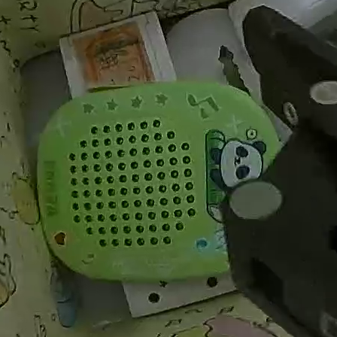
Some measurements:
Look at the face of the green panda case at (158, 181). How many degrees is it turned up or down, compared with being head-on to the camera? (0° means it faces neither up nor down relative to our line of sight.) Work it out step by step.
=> Normal (right, down, forward): [-0.19, 0.01, -0.98]
Result: 2° down.
